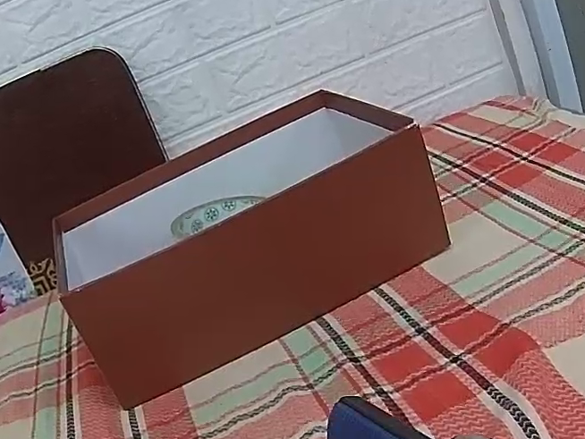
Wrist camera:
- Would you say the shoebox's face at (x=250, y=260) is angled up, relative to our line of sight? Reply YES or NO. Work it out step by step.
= Normal (right, down, forward): (0.34, 0.32, -0.88)
Result: NO
